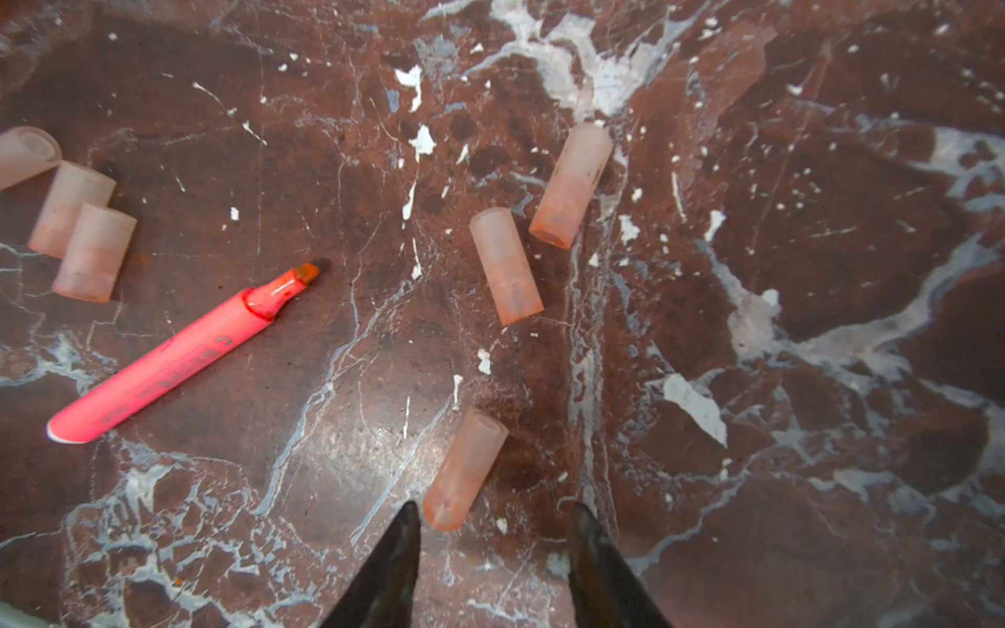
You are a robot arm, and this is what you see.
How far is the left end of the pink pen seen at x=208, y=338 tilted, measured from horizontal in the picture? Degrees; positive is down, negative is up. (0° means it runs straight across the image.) 34
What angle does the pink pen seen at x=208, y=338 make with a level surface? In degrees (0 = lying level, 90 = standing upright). 1°
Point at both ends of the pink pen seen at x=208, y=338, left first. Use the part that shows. x=54, y=441 and x=316, y=266
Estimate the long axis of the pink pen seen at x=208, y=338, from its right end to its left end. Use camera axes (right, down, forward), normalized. x=-0.87, y=0.50, z=0.05
